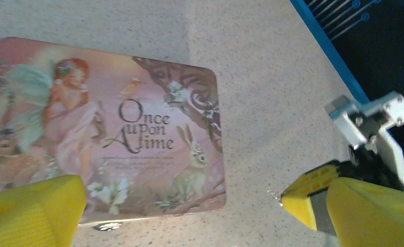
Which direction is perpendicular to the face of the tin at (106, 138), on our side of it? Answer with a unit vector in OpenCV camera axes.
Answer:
(0.40, -0.27, -0.88)
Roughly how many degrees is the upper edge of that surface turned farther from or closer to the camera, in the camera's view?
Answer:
13 degrees farther from the camera
